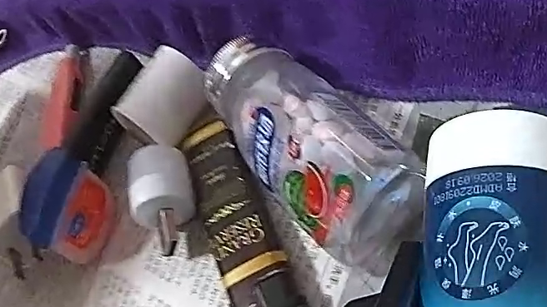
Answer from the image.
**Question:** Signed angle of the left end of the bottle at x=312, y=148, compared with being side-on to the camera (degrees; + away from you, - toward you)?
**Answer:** 38

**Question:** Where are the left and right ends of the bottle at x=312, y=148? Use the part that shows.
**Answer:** x=218, y=50 and x=411, y=242

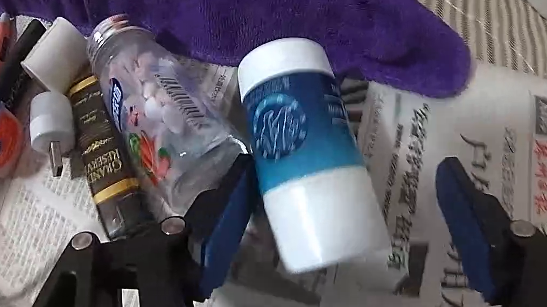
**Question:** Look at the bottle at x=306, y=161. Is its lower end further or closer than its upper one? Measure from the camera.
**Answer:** closer

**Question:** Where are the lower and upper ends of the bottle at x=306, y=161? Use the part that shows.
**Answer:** x=340, y=281 and x=278, y=39

